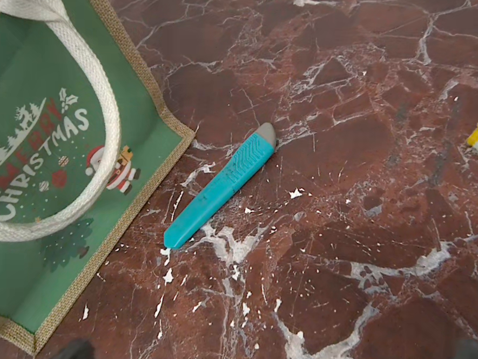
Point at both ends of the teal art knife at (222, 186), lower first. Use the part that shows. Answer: (165, 246) and (276, 130)
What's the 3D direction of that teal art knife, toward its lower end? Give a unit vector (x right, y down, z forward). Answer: [-0.70, 0.69, -0.16]
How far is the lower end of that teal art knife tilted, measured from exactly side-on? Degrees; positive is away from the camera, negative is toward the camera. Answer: -7
